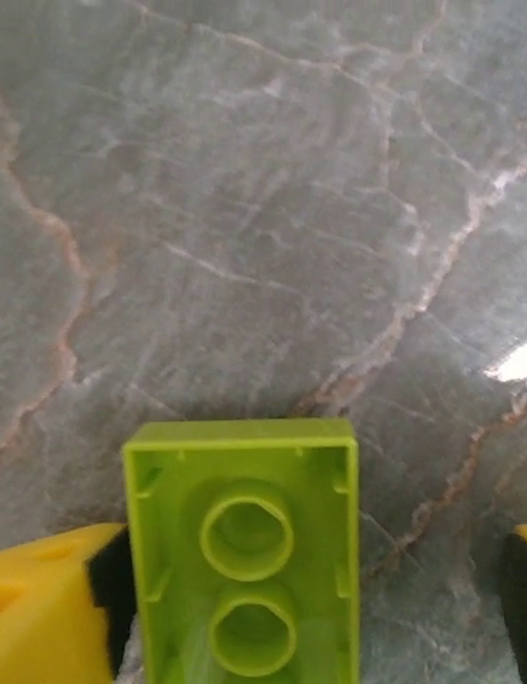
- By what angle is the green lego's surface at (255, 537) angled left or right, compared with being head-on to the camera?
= Left by 6°.
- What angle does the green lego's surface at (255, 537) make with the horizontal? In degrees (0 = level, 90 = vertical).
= 2°.
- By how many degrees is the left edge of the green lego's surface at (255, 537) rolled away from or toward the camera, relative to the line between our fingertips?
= Toward by 1°.
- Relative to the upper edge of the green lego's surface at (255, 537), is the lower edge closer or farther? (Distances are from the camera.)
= Farther.
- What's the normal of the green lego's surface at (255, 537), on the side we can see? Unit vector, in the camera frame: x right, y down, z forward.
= x=-0.09, y=0.20, z=-0.98
